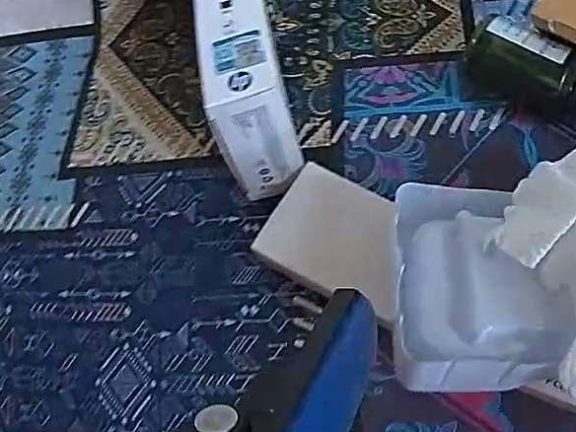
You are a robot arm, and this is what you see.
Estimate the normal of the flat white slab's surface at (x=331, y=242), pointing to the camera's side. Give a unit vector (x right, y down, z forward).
(-0.23, -0.44, -0.87)
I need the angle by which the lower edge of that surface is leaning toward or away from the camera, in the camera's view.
24° toward the camera
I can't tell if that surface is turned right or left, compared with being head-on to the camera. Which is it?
left
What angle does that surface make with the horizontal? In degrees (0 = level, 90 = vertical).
1°
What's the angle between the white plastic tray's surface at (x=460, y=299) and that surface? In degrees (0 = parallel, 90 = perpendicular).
5°
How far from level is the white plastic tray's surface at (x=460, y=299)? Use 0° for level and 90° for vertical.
5°
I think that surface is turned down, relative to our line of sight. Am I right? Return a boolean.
false
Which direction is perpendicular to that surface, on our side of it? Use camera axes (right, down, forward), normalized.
(-0.30, -0.40, -0.87)
